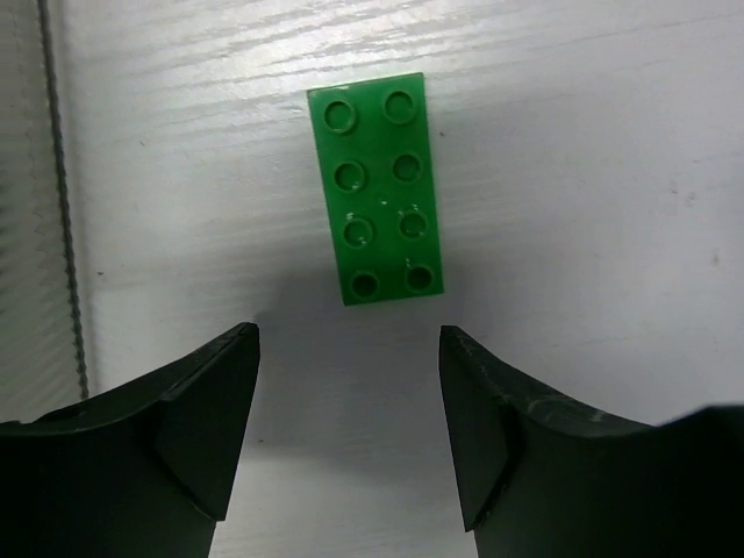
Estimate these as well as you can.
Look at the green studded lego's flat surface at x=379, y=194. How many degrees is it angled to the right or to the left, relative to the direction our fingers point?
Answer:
2° right.
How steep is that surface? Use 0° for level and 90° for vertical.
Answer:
3°.
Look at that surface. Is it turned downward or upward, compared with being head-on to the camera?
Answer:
Down.
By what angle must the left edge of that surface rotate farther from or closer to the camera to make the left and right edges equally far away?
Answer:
Turn it 3° farther from the camera.
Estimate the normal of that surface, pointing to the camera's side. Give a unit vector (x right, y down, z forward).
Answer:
(0.04, 0.32, -0.95)
